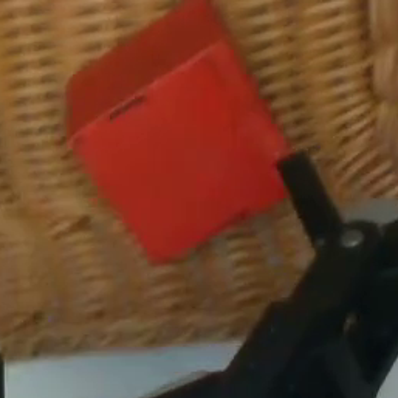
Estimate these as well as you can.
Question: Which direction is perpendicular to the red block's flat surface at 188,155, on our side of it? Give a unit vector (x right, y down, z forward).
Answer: [0.08, 0.41, -0.91]

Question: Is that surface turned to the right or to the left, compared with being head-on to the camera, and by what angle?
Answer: 4° right

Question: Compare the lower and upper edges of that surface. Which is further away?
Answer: lower

